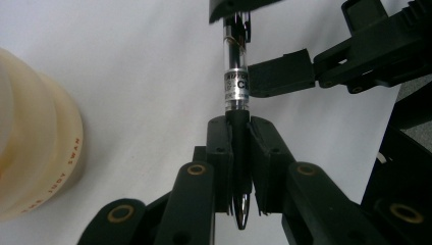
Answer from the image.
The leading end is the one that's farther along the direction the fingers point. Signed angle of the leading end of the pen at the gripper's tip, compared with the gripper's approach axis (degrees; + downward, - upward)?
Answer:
-69
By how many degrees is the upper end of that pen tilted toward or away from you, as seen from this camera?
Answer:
4° away from me
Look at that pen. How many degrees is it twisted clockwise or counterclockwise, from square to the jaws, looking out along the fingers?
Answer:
3° counterclockwise
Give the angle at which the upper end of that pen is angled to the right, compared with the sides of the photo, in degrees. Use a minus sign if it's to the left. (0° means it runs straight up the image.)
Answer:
-3
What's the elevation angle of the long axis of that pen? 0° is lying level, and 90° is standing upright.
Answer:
8°
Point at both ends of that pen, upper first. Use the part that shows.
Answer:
<232, 14> and <244, 229>
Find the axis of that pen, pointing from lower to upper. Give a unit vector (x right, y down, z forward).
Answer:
[-0.05, -1.00, 0.05]
